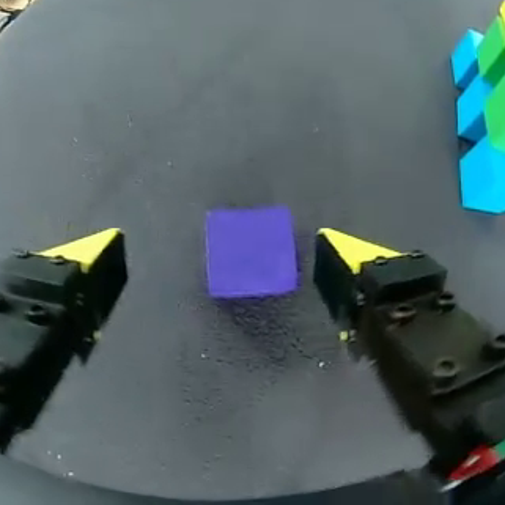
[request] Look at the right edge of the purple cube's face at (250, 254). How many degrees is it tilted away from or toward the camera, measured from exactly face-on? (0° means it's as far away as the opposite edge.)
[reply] 3 degrees away from the camera
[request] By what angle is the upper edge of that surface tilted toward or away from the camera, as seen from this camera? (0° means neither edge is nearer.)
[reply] 9 degrees away from the camera
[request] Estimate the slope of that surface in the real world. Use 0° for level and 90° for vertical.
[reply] 2 degrees
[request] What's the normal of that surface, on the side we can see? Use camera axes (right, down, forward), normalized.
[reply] [0.06, -0.16, -0.99]
